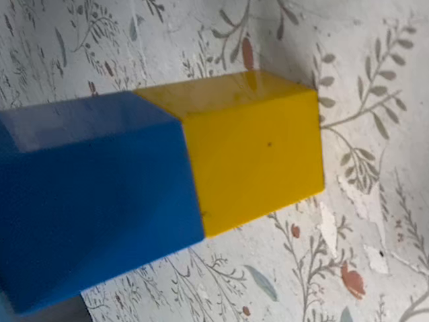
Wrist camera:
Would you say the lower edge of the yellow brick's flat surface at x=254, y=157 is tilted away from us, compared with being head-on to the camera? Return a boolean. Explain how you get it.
Normal (right, down, forward): (0.39, 0.28, -0.88)
Result: True
